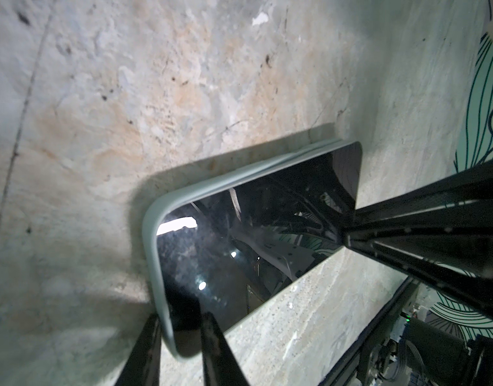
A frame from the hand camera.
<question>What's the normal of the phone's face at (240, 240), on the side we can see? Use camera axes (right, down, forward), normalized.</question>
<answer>x=0.73, y=0.18, z=-0.66</answer>
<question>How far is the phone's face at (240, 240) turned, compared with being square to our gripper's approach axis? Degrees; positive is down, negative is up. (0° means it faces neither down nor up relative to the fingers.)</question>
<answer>-13</answer>
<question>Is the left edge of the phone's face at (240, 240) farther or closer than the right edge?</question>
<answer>closer</answer>
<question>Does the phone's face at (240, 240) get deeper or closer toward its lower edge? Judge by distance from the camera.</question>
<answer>deeper</answer>
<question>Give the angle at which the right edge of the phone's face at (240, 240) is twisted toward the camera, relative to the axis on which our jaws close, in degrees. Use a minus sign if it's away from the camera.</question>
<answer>-30</answer>
